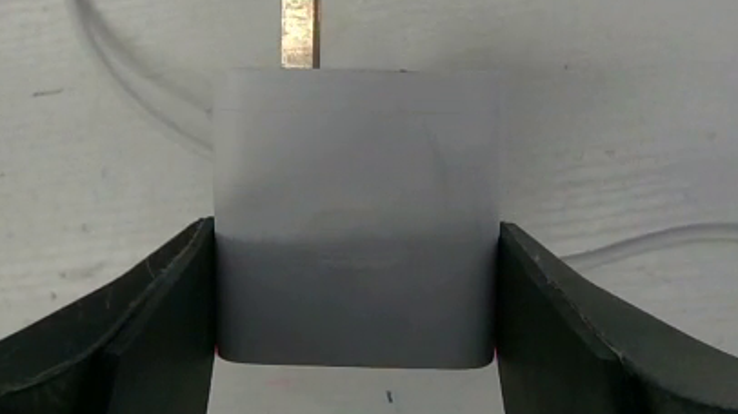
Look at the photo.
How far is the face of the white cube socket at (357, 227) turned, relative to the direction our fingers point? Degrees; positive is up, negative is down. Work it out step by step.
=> Normal (right, down, forward): (0.01, 0.18, -0.98)
Fingers: (0.00, -0.81, 0.58)
Result: 44
